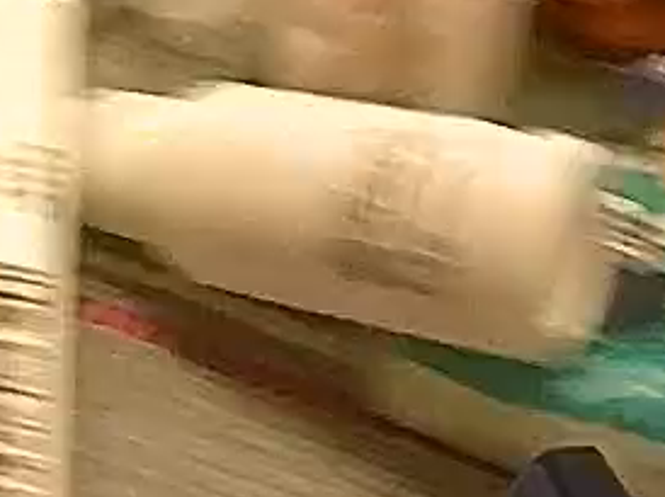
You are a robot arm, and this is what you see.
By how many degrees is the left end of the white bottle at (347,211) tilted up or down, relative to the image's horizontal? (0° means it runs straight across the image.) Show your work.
Ends: left (78,158); right (616,261)
Result: Up by 11 degrees
